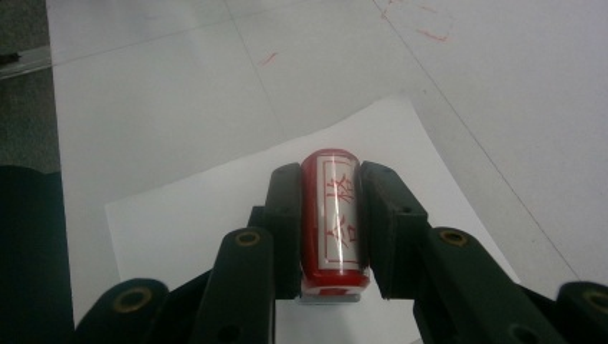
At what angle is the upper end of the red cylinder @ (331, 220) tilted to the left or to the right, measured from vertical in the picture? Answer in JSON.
{"direction": "left", "degrees": 3}
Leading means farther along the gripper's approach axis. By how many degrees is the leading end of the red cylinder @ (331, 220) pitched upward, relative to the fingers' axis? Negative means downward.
46
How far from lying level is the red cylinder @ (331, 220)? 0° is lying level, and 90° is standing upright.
0 degrees
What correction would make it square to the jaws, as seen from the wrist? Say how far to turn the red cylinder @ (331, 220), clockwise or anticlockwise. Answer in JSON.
{"turn": "clockwise", "degrees": 2}
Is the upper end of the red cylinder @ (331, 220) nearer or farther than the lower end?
farther
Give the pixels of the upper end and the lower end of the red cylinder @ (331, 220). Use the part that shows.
(327, 150) and (335, 296)
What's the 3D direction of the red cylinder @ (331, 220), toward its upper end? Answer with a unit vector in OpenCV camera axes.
(-0.02, -0.90, 0.43)
